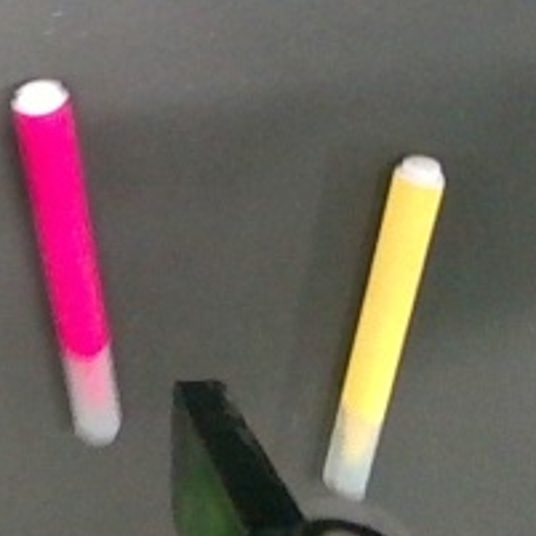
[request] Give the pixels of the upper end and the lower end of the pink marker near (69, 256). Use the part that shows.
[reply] (37, 80) and (103, 444)
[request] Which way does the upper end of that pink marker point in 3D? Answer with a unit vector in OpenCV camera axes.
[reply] (-0.05, -0.81, -0.58)
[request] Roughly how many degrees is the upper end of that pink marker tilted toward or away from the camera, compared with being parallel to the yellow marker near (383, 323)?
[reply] 0 deg
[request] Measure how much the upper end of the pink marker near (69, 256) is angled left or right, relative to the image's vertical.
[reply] 10 deg left
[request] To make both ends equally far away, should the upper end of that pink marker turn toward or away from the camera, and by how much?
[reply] turn it 35 deg away from the camera
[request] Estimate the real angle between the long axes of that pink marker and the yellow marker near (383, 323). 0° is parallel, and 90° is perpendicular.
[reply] 13 deg
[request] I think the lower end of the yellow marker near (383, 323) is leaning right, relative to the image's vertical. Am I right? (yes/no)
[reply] no
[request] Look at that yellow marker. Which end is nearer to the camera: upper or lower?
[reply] the upper end
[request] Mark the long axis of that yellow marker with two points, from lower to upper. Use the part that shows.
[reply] (340, 495) and (424, 157)
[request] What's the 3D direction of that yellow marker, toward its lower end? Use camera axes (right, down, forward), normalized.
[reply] (-0.17, 0.83, 0.54)
